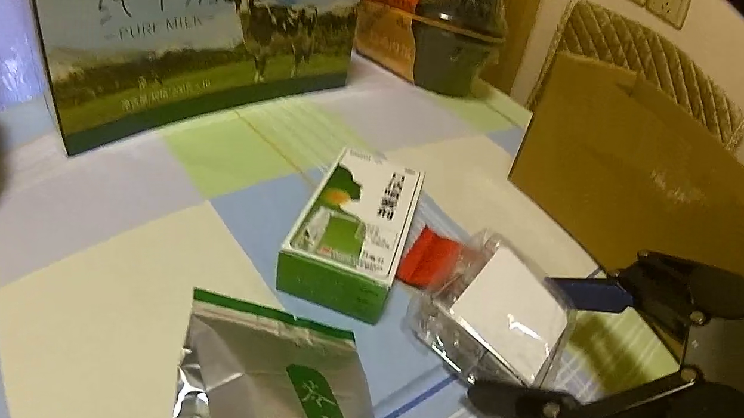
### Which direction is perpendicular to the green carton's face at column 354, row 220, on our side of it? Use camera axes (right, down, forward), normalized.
(0.22, -0.78, -0.59)

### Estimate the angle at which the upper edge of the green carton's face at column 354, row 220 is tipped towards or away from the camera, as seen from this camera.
51 deg away.

